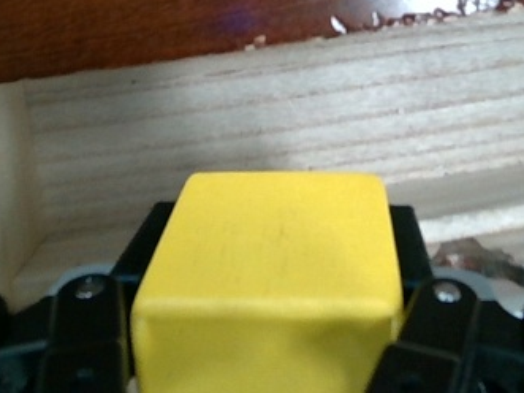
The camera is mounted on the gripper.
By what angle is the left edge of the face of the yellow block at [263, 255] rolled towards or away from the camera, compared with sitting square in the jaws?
0 degrees
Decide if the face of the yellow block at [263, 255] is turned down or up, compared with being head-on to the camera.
up
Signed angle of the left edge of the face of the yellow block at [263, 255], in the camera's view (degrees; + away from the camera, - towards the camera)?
5
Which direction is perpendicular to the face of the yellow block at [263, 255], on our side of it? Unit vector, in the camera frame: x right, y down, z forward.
(-0.05, -0.86, -0.51)
